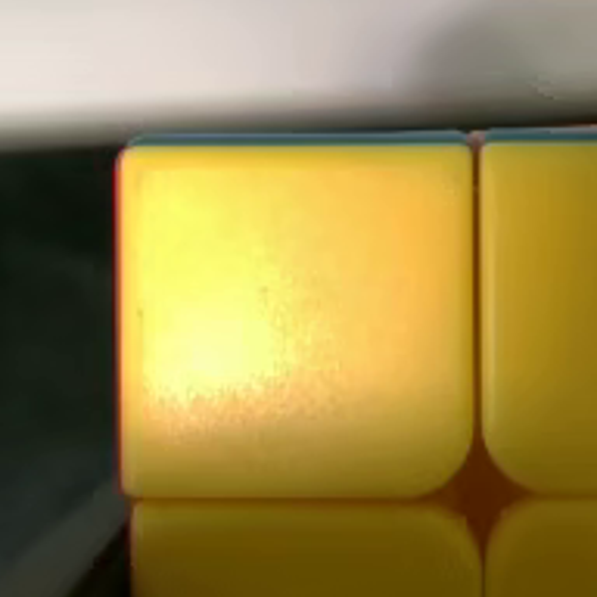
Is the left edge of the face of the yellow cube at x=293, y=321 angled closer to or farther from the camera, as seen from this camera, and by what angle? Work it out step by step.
Normal (right, down, forward): (-0.22, 0.11, -0.97)
Result: 13 degrees farther from the camera

